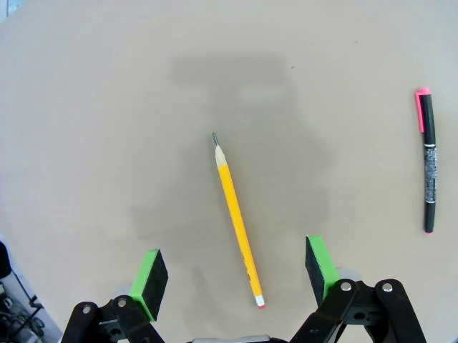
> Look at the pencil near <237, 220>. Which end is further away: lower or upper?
Lower.
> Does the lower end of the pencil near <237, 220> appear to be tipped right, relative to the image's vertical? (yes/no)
Yes.
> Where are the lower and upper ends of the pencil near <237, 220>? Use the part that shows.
<262, 308> and <213, 133>
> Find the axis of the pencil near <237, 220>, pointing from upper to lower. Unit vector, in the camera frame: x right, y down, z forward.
x=0.26, y=0.94, z=0.21
